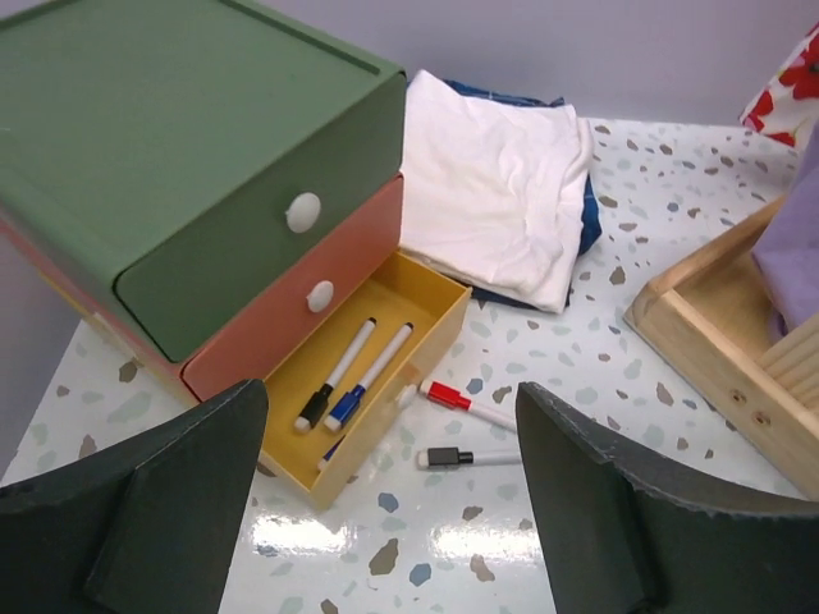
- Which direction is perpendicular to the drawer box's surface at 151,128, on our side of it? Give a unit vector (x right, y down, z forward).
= x=0.04, y=-0.56, z=-0.83
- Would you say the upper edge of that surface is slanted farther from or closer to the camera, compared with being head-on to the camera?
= Farther from the camera.
